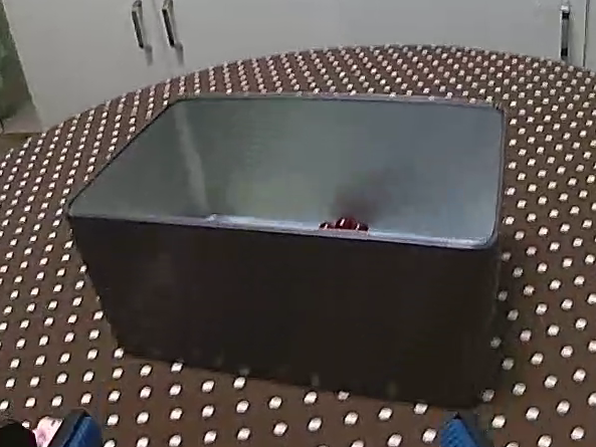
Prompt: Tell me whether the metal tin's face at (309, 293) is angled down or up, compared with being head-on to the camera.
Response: Down.

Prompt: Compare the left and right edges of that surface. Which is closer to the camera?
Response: Right.

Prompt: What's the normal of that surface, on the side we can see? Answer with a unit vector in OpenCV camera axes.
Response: x=-0.31, y=0.56, z=-0.77

